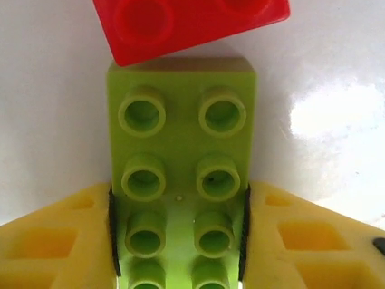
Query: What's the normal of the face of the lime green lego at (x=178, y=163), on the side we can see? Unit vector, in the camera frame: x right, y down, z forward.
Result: x=0.04, y=0.51, z=-0.86
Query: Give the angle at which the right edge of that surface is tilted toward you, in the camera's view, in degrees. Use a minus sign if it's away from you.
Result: -1
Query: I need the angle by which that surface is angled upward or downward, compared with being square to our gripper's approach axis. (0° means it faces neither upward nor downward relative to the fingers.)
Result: 7° up
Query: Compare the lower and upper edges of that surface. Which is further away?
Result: Lower
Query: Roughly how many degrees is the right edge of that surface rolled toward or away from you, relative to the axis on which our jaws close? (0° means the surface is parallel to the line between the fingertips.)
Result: 1° away
